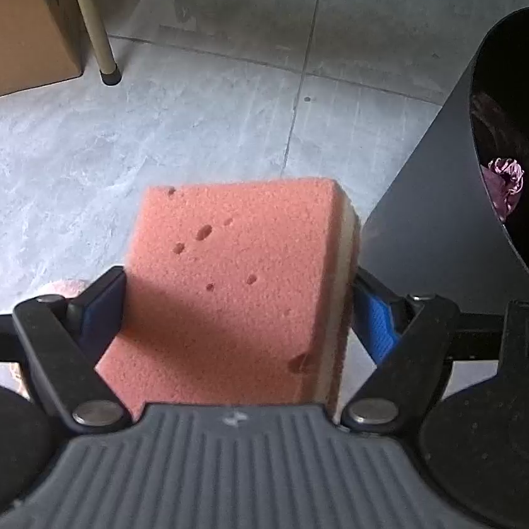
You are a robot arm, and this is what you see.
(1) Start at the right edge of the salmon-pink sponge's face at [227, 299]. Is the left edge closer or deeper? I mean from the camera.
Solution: deeper
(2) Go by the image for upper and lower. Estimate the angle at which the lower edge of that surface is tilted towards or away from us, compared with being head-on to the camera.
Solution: 18 deg towards
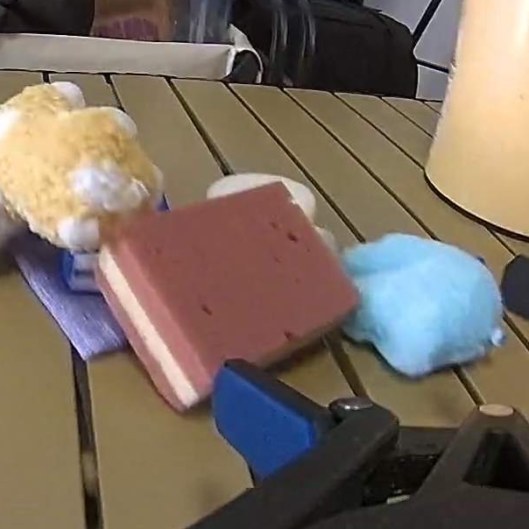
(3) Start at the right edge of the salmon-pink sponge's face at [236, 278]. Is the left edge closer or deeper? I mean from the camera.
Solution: closer
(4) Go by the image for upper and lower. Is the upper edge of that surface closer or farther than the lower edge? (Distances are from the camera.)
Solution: farther
